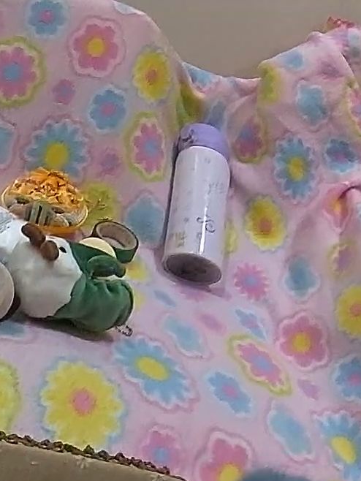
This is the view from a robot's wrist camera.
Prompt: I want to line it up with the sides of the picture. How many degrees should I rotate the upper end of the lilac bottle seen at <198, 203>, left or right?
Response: Turn it left by 3°

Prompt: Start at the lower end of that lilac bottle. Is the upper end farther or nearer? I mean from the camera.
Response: Farther

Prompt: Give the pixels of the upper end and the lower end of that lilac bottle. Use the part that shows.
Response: <201, 123> and <192, 285>

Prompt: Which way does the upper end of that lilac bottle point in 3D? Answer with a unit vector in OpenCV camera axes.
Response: (0.12, -0.84, 0.52)

